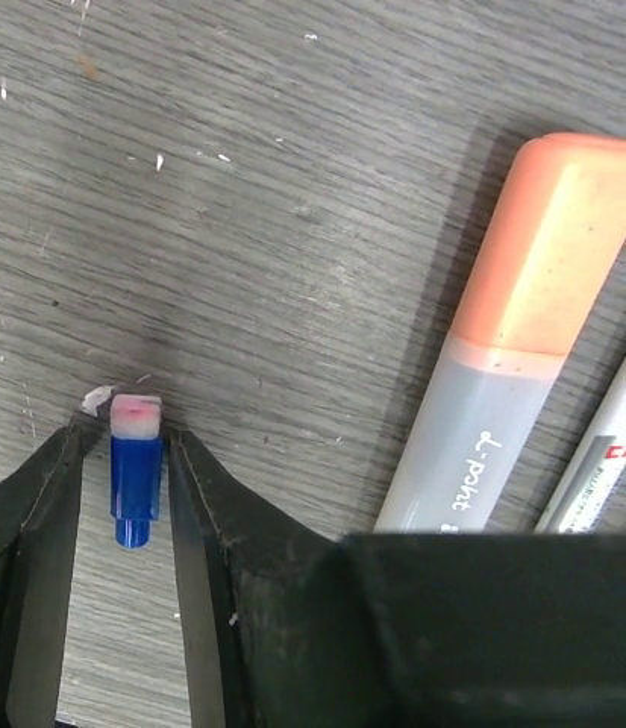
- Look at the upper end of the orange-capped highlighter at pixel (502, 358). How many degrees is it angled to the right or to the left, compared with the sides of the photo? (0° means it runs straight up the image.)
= to the right by 24°
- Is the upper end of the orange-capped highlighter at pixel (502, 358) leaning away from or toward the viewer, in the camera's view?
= toward the viewer
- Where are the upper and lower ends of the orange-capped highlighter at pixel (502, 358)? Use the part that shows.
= (600, 137) and (417, 549)
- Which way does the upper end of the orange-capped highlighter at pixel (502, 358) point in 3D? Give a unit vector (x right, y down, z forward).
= (0.25, -0.90, -0.36)
